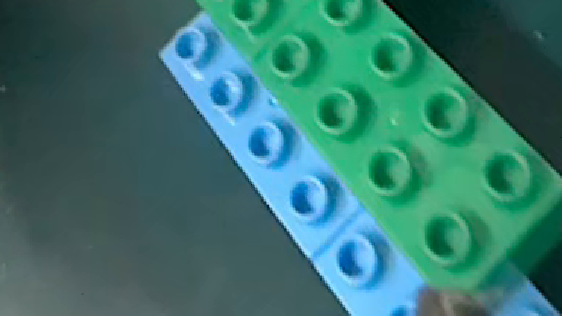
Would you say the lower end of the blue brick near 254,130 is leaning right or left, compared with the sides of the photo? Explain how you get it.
Ends: lower 336,235; upper 178,33
Result: Right
